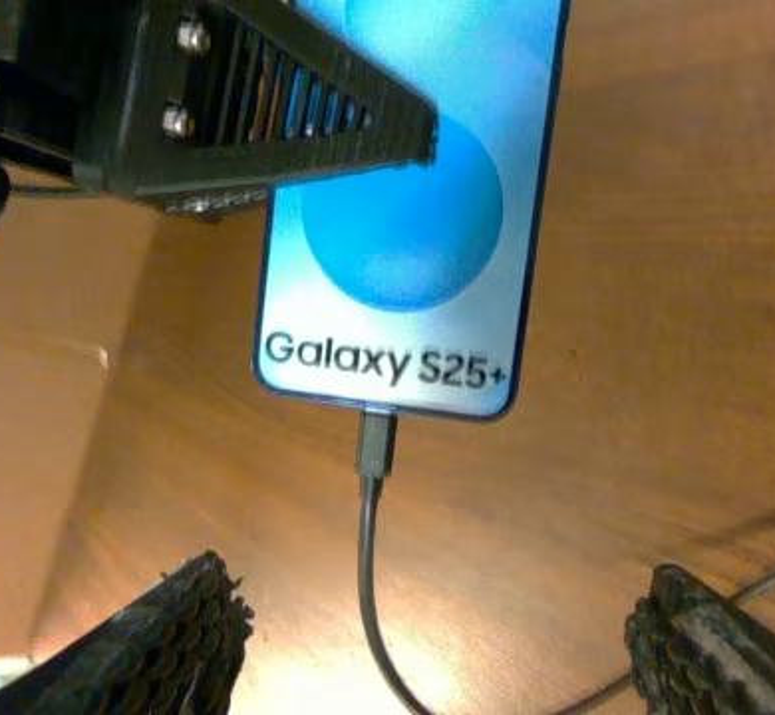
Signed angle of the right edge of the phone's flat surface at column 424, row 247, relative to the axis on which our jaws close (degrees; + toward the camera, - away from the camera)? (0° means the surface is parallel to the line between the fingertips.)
6
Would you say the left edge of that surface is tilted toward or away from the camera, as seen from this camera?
away
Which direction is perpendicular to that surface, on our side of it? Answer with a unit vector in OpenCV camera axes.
[-0.20, 0.07, -0.98]
